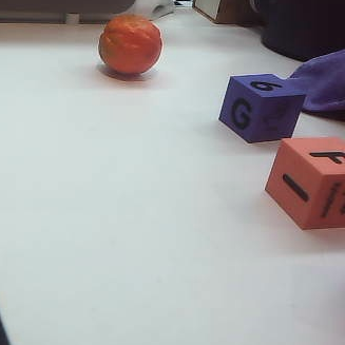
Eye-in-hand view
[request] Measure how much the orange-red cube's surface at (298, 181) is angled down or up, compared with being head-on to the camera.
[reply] 6° down
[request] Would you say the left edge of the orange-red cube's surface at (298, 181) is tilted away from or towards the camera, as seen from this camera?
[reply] Away
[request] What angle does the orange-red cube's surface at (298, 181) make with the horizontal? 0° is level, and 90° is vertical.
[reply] 89°
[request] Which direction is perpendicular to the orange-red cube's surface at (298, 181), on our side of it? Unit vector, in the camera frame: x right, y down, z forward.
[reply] x=-0.89, y=0.05, z=-0.44
